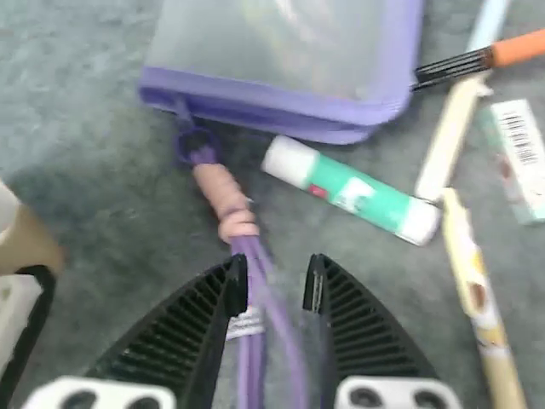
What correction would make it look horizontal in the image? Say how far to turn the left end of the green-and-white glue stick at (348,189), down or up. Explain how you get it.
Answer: Ends: left (268,149); right (435,230)
Result: turn it down by 26°
